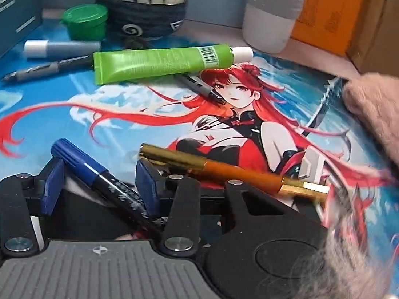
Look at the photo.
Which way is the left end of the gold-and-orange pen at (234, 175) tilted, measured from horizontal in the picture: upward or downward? Upward
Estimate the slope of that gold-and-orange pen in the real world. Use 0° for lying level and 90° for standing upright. 2 deg
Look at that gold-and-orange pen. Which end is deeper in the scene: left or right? The right end
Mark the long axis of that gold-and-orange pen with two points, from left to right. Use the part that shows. (139, 149) and (326, 195)
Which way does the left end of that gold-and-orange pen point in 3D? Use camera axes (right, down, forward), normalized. (-0.95, -0.26, -0.16)
